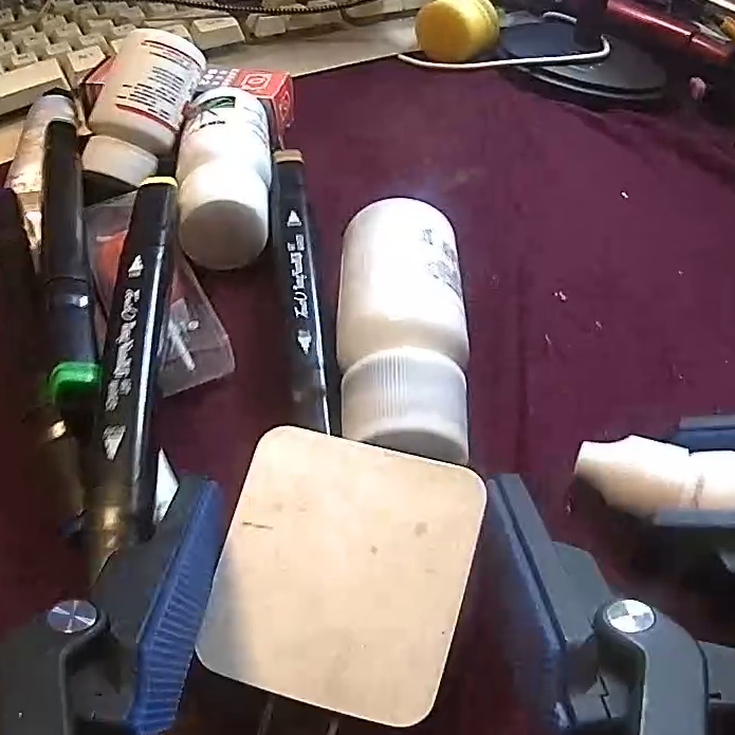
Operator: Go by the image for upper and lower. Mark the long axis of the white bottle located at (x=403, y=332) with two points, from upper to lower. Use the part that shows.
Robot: (x=397, y=198) and (x=407, y=465)
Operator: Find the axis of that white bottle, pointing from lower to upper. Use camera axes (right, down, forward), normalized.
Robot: x=0.00, y=-0.84, z=0.54
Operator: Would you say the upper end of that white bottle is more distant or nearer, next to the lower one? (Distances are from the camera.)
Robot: More distant.
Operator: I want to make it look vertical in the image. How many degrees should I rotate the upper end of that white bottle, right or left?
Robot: Turn it 2 deg right.
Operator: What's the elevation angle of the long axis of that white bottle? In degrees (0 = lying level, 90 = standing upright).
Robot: 8 deg.
